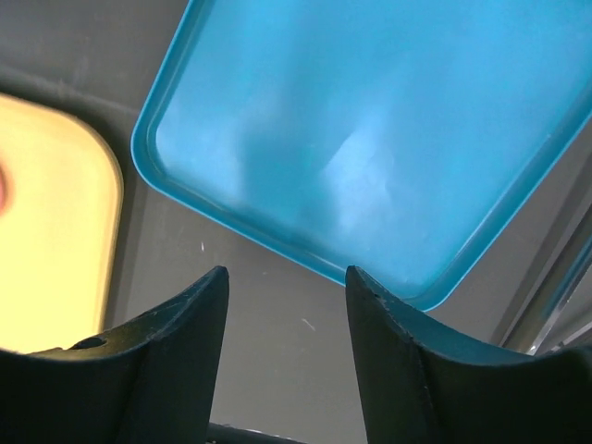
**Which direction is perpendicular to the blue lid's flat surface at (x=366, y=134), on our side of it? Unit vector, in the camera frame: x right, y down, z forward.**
x=0.03, y=0.31, z=-0.95

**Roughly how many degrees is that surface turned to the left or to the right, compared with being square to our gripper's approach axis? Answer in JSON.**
{"direction": "right", "degrees": 1}

